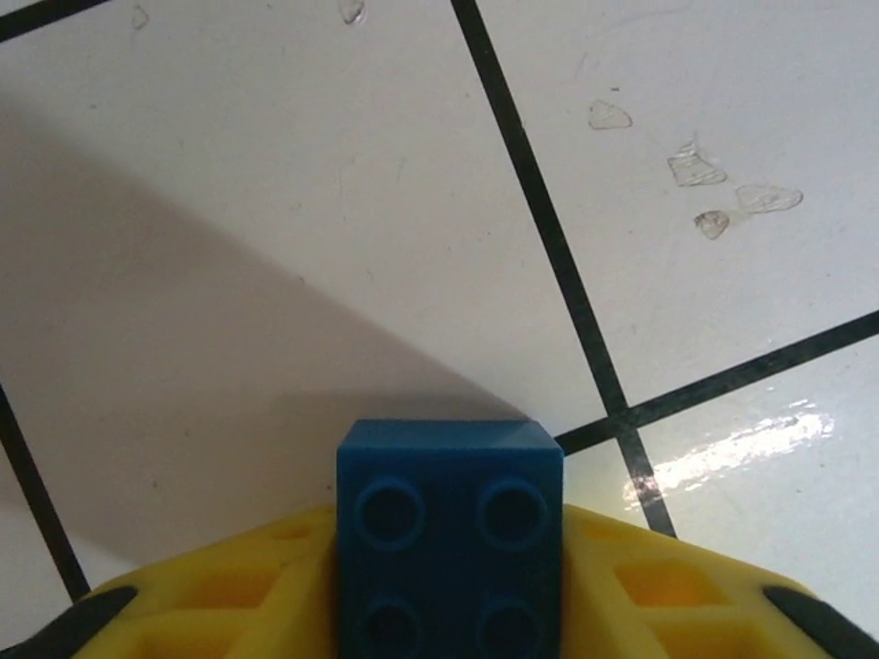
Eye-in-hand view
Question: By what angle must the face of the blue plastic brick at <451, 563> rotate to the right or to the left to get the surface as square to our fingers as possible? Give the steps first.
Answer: Normal (right, down, forward): x=0.00, y=0.05, z=-1.00
Fingers: x=0.00, y=-0.44, z=0.90
Result: 0 degrees

